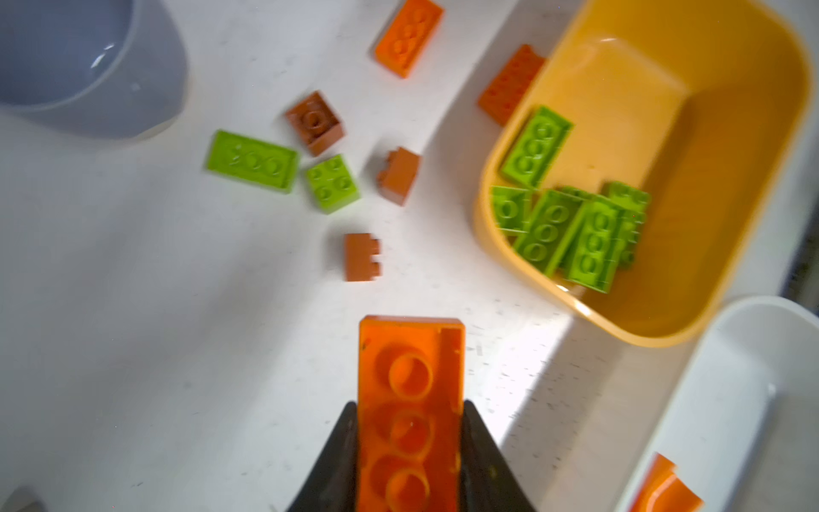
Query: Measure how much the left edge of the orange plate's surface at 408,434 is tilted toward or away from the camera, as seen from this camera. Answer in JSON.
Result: {"direction": "away", "degrees": 4}
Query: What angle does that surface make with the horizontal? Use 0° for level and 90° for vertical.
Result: 6°.
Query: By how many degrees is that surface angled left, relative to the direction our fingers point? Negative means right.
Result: 5
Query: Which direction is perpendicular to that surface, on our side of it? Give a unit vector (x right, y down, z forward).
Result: (-0.05, -0.07, -1.00)
